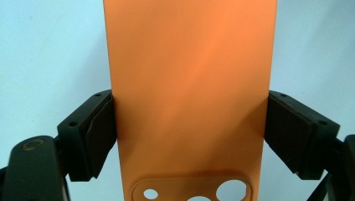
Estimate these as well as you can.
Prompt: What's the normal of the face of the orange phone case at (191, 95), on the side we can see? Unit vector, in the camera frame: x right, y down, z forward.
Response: x=0.04, y=0.22, z=-0.97

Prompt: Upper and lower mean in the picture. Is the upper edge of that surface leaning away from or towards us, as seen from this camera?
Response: towards

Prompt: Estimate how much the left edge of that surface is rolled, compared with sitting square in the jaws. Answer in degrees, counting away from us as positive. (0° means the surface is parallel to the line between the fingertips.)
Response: -2

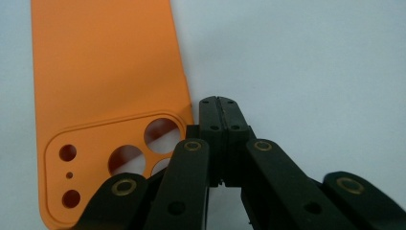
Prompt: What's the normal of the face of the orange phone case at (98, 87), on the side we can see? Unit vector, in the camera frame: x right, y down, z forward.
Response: x=0.05, y=-0.22, z=-0.97

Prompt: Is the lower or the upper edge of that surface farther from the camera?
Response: upper

